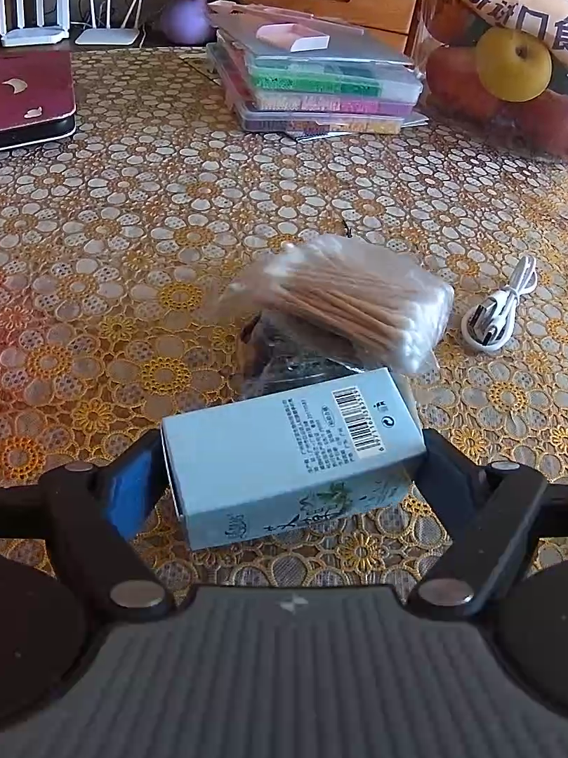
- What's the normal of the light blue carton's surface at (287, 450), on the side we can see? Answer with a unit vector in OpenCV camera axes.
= [0.08, -0.57, -0.82]
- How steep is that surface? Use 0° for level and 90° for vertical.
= 5°
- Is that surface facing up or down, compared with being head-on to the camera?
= Up
